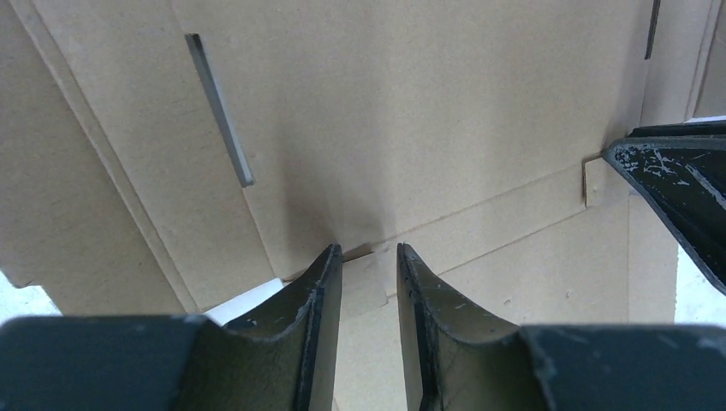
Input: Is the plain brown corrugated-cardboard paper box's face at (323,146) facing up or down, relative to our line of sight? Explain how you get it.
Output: Normal (right, down, forward): x=0.34, y=0.33, z=-0.88
Result: Down
